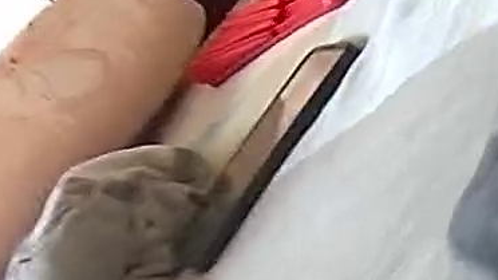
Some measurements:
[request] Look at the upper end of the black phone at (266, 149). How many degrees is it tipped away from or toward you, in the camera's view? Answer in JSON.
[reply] {"direction": "away", "degrees": 9}
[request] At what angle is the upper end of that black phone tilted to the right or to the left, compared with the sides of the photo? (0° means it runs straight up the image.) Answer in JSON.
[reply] {"direction": "right", "degrees": 34}
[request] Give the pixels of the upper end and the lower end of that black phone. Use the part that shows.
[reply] (347, 30) and (188, 270)
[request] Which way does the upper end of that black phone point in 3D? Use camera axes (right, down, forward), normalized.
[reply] (0.53, -0.83, 0.16)
